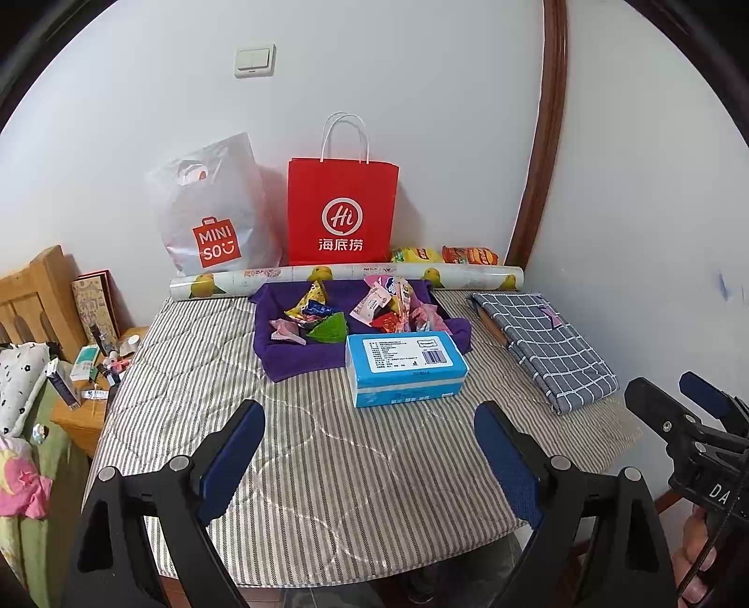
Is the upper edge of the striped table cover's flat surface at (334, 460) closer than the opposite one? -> no
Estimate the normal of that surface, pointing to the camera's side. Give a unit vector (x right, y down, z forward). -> x=0.11, y=-0.85, z=-0.51
